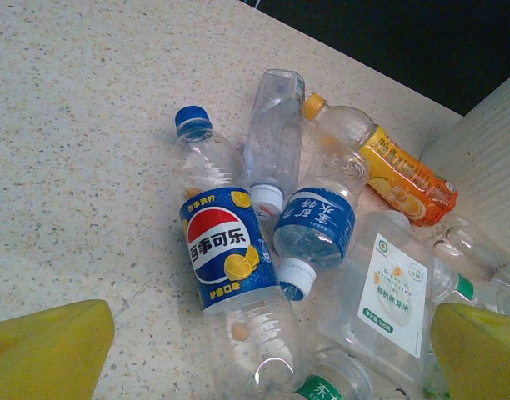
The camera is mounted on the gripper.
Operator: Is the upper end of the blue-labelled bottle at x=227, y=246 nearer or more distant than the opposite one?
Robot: more distant
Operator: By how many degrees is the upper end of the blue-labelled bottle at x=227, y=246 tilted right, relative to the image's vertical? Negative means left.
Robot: -15
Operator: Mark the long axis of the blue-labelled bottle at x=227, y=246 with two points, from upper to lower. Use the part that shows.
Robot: x=189, y=106 and x=269, y=399
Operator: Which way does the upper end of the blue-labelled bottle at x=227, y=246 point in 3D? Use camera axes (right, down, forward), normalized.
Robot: [-0.28, -0.87, 0.40]
